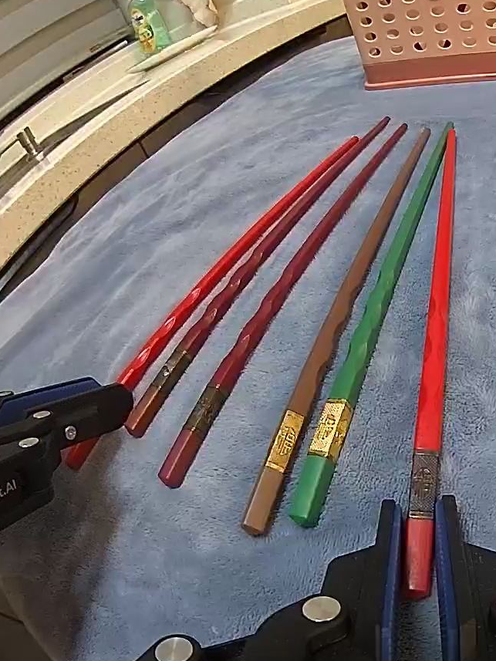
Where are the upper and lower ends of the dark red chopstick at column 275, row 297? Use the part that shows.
column 406, row 124 and column 166, row 484
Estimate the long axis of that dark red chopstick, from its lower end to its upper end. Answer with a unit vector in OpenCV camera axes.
x=0.48, y=-0.74, z=0.46
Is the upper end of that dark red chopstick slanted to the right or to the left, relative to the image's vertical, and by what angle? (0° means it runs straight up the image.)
34° to the right
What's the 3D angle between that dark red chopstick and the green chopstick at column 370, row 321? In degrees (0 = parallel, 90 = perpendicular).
6°
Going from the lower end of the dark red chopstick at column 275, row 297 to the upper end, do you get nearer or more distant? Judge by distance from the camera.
More distant
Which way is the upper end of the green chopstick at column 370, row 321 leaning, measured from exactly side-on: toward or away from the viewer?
Away from the viewer
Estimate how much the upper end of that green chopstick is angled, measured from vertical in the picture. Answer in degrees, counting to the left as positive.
-21
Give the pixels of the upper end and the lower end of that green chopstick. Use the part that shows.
column 451, row 123 and column 298, row 524
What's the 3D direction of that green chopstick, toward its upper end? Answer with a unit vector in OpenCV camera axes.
x=0.41, y=-0.74, z=0.54
